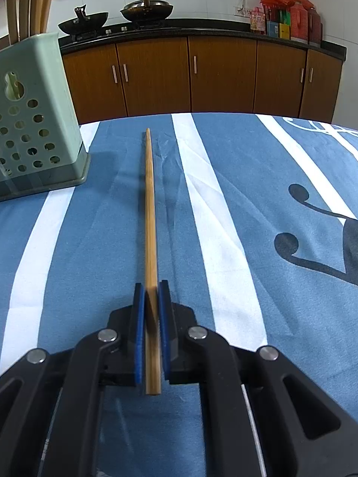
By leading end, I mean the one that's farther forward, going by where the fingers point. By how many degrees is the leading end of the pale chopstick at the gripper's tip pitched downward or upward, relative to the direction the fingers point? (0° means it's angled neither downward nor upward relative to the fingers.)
Up by 33°

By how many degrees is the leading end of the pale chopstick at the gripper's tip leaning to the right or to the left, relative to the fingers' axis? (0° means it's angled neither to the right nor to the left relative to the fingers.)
Left by 1°

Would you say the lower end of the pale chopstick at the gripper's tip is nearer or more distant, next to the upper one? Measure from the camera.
Nearer

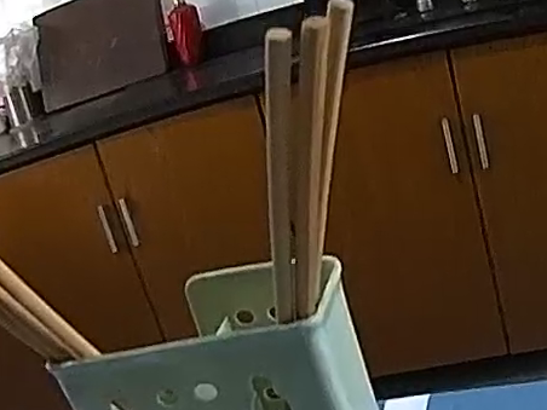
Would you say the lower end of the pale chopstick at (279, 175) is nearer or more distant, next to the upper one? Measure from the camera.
More distant

